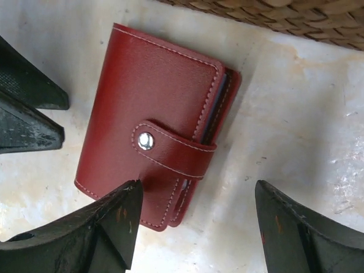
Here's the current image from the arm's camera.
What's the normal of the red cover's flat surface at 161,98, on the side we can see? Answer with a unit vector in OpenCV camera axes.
x=-0.36, y=0.15, z=-0.92
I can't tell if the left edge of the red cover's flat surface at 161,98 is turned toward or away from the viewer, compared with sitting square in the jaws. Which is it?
away from the viewer
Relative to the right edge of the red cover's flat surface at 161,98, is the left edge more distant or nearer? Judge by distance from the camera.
more distant
